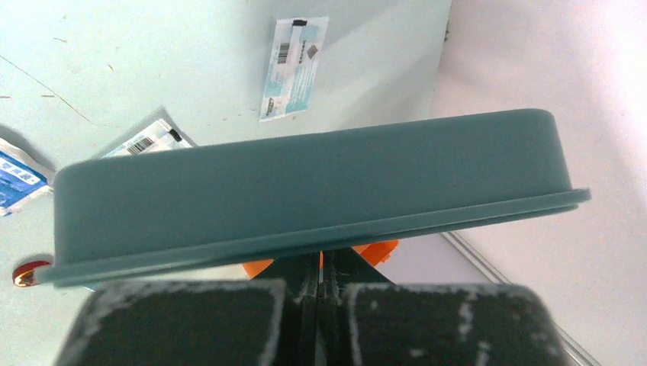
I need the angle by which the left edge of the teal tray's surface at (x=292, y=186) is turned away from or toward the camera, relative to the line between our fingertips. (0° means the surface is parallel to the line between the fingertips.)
Toward by 4 degrees
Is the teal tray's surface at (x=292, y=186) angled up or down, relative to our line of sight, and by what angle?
Up by 10 degrees
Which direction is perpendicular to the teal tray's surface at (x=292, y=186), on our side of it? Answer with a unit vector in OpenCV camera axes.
x=0.06, y=-0.18, z=-0.98
